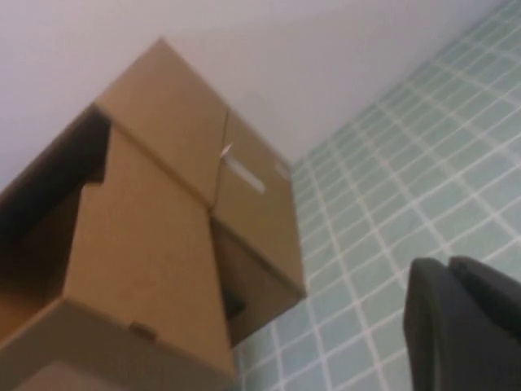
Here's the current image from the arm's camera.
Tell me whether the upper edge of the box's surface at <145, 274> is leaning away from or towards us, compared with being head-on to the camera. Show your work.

Normal (right, down, forward): x=0.77, y=-0.59, z=-0.27
Result: Away

